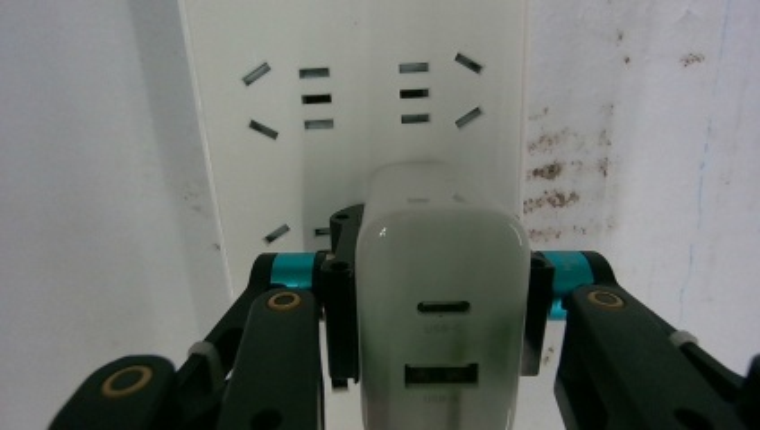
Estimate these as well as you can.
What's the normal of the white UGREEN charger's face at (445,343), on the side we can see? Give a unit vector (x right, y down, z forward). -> x=0.02, y=0.27, z=-0.96
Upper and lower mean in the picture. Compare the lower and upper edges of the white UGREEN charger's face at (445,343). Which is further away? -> Lower
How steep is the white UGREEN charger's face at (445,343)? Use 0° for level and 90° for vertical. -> 3 degrees
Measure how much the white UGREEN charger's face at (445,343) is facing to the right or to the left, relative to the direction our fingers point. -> 1 degree right
